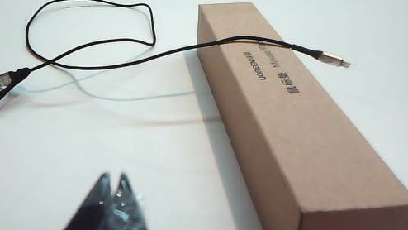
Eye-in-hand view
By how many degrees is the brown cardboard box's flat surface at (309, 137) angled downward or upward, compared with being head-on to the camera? Up by 50°
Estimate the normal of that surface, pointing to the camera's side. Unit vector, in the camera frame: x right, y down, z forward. x=0.06, y=-0.78, z=-0.63
